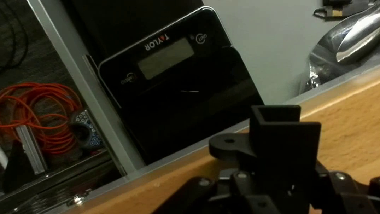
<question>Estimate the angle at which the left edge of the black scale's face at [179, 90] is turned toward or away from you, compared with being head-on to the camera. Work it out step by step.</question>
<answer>Normal (right, down, forward): x=-0.09, y=0.02, z=-1.00
Result: away from me by 8 degrees</answer>
